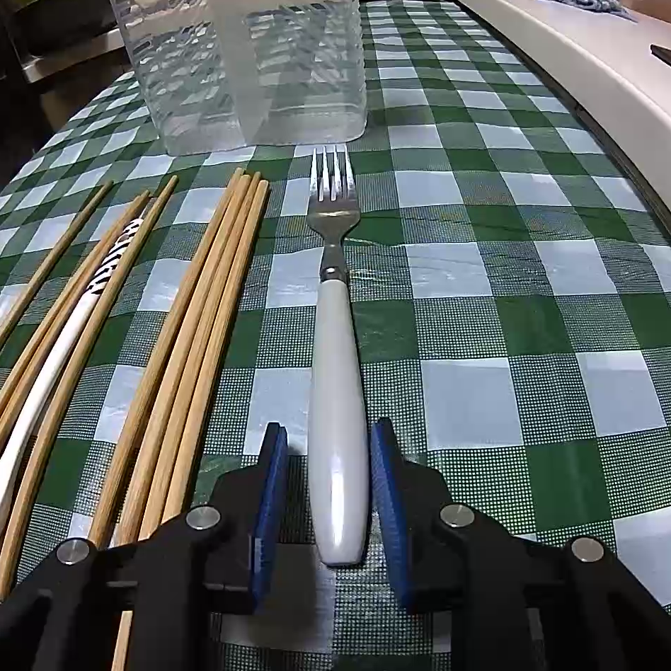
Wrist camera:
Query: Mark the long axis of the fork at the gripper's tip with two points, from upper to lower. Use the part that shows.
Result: (331, 145) and (339, 565)
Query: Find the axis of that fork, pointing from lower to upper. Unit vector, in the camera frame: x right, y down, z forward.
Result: (-0.02, -0.76, 0.65)
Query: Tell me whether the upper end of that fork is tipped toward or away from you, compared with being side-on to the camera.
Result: away from me
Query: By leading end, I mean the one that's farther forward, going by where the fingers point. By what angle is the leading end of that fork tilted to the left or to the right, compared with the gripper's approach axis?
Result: 0°
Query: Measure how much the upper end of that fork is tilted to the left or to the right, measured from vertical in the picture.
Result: 1° to the left
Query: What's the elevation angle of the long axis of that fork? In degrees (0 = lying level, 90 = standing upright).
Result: 4°
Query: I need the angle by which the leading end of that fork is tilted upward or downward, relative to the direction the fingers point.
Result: 34° upward
